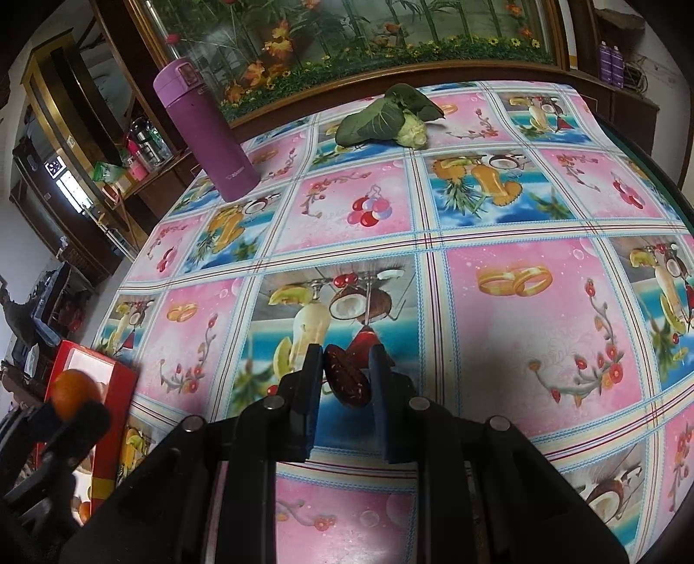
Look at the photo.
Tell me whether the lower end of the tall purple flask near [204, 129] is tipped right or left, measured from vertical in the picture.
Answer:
right
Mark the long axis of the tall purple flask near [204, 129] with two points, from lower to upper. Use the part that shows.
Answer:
[246, 194] and [165, 65]
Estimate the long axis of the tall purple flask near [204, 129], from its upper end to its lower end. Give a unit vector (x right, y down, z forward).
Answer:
x=0.30, y=0.57, z=0.77
